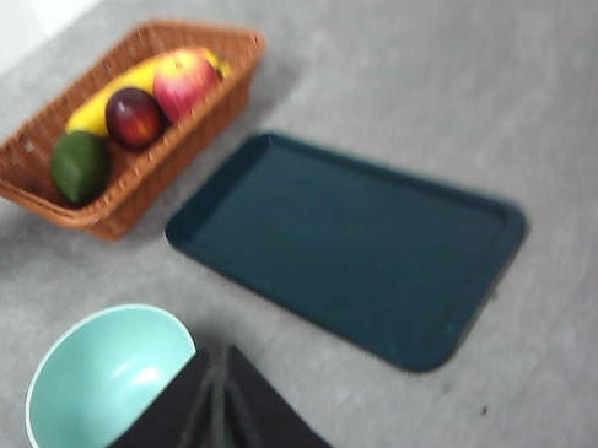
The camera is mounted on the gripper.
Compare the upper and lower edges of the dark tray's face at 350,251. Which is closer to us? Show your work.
Normal (right, down, forward): (-0.17, -0.66, -0.73)
Result: Lower
